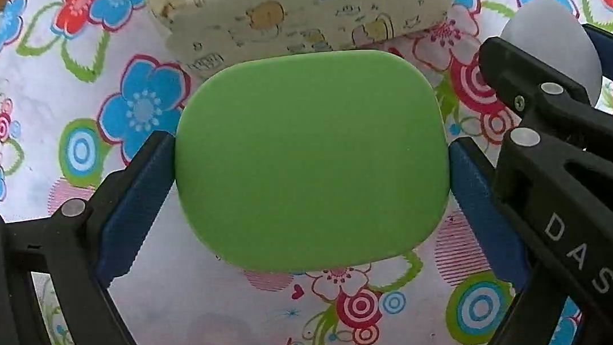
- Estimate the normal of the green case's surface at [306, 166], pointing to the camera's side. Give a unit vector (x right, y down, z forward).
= (0.00, 0.06, -1.00)
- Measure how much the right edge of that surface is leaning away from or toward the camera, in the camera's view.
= 0°
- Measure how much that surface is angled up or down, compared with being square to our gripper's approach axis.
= up by 34°
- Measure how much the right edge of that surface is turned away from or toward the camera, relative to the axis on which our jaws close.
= 0°
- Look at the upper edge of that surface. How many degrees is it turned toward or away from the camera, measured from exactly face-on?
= toward by 3°
